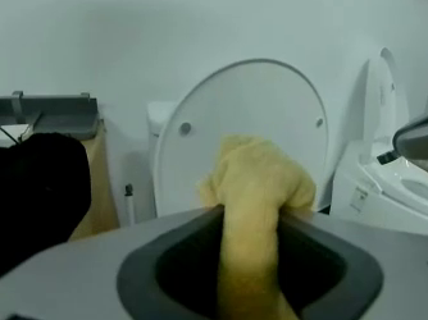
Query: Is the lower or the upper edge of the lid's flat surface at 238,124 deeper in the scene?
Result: lower
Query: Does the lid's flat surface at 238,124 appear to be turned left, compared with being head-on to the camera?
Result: no
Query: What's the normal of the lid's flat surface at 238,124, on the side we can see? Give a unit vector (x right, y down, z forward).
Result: x=0.37, y=0.35, z=-0.86
